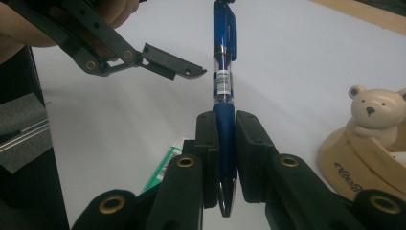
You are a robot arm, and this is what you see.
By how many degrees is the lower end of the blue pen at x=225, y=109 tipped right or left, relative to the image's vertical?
right by 1°

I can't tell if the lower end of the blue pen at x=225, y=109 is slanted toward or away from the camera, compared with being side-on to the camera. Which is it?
toward the camera

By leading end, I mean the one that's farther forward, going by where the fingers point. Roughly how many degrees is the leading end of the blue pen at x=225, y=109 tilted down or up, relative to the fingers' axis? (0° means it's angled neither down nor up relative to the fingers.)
up by 52°

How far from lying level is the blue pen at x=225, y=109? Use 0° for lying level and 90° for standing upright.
16°

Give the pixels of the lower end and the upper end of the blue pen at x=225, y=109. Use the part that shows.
x=227, y=216 and x=222, y=0

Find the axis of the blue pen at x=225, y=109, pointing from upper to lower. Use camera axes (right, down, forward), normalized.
[-0.01, 0.93, -0.36]

